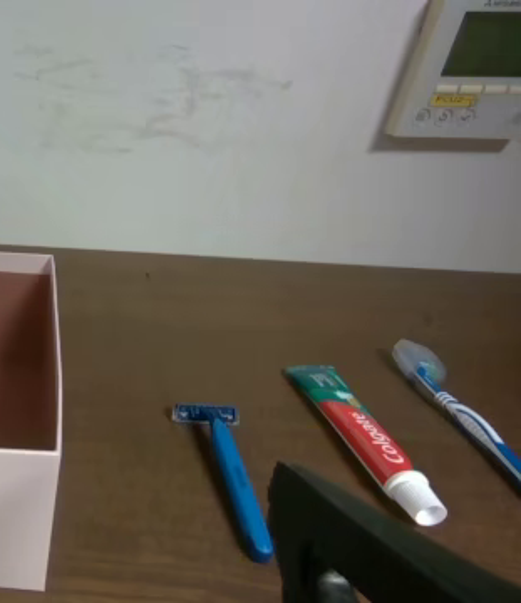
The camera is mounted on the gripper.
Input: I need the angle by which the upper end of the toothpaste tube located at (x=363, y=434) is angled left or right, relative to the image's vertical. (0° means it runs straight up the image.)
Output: 40° left
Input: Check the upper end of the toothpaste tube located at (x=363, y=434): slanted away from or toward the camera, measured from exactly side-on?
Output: Away
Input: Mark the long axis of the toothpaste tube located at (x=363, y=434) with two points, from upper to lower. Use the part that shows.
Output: (x=302, y=360) and (x=437, y=523)
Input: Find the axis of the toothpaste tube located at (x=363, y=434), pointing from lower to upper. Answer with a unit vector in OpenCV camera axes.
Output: x=-0.33, y=-0.43, z=0.84
